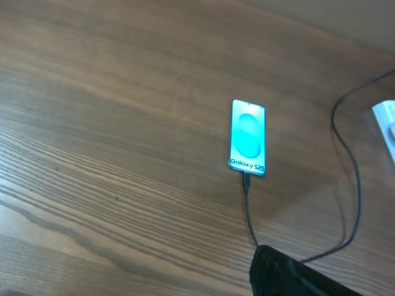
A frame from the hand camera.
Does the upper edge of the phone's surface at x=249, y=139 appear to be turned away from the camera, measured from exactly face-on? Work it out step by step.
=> Normal (right, down, forward): (0.40, -0.40, -0.82)
Result: Yes.
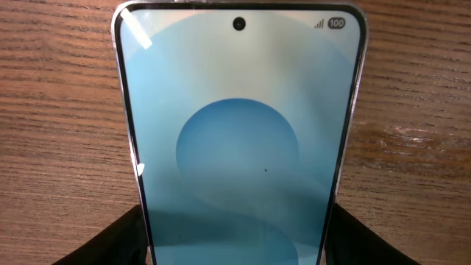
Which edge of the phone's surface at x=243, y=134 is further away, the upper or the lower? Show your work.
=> Normal (right, down, forward): (0.04, 0.33, -0.94)
Result: The lower edge.
